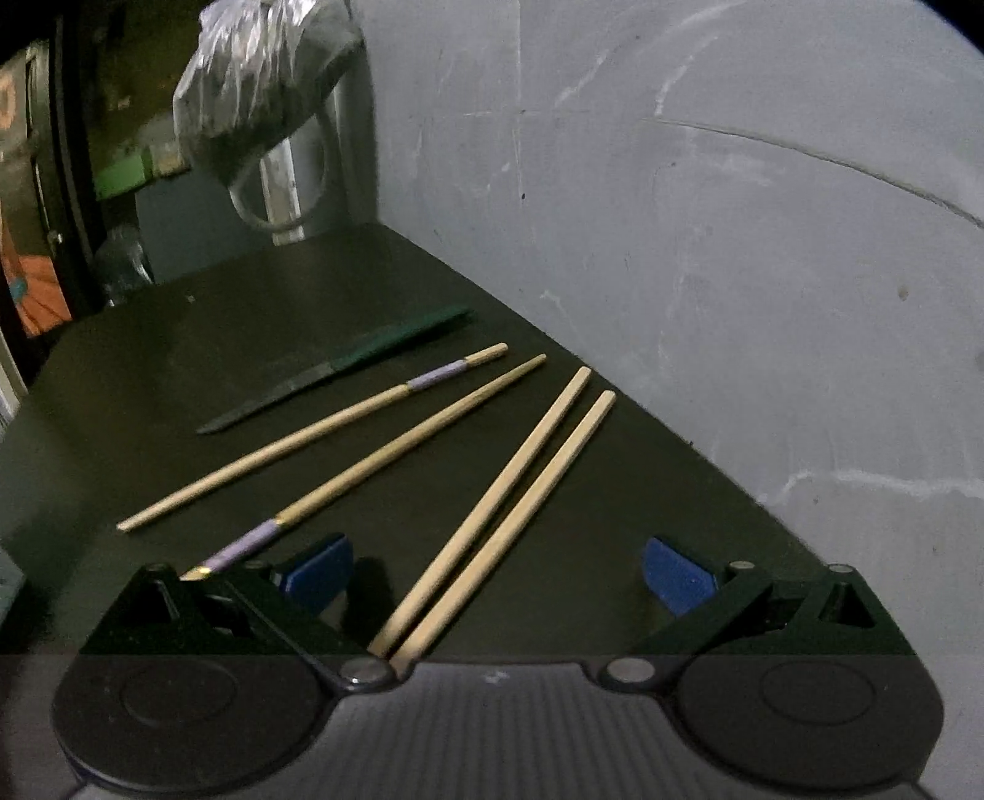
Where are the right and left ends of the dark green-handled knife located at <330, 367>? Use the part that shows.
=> <468, 306> and <198, 436>
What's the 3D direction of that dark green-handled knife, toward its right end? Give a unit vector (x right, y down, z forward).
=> x=0.77, y=-0.43, z=0.47
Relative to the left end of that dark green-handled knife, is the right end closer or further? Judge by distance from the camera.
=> further
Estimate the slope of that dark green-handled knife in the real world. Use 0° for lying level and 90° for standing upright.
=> 1°
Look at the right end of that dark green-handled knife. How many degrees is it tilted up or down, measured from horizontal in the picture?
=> up by 26°
